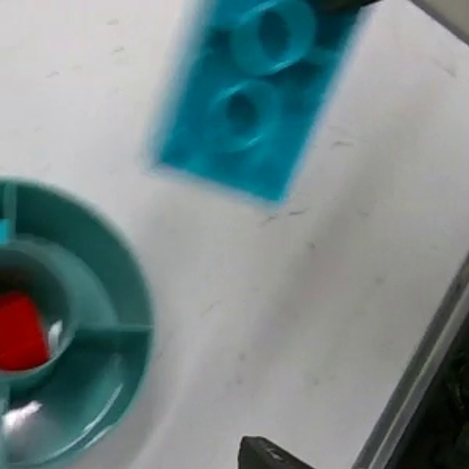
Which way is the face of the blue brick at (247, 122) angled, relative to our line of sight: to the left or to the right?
To the right.
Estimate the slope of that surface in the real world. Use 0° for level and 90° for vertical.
34 degrees.
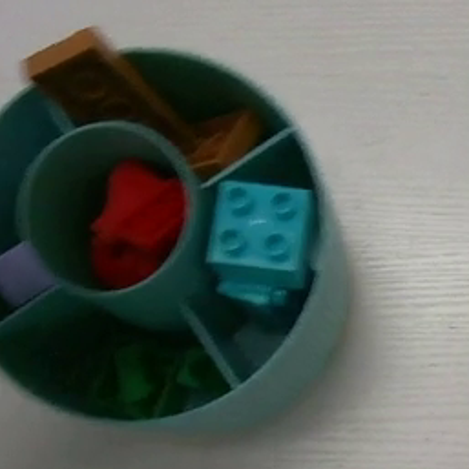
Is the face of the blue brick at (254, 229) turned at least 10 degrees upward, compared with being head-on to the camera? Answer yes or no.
Yes.
